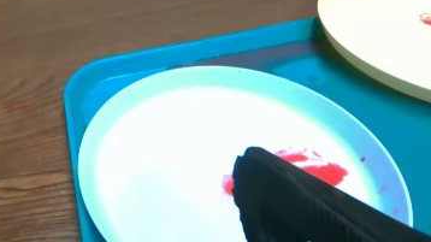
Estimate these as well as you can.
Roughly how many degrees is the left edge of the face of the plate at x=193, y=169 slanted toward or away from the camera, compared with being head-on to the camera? 0 deg
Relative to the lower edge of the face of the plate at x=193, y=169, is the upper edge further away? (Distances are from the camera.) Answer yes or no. Yes
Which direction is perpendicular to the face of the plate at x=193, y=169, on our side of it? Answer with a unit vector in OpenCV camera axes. (0.03, -0.69, -0.73)
